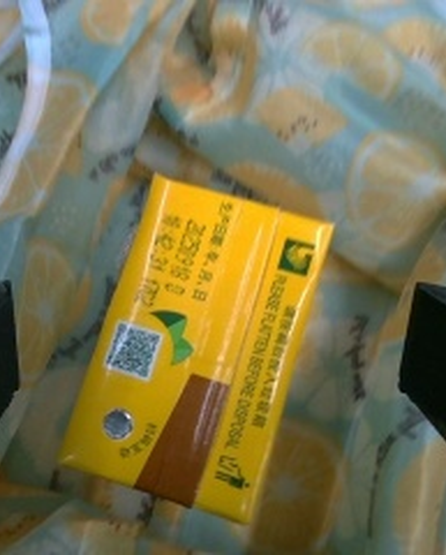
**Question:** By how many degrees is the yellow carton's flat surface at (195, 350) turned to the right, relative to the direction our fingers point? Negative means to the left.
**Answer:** -1

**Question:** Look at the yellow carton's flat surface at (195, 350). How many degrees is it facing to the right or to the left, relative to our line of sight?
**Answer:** To the right by 2 degrees.

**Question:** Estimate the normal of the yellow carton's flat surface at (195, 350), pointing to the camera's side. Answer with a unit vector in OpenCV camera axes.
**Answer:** [0.09, -0.19, -0.98]

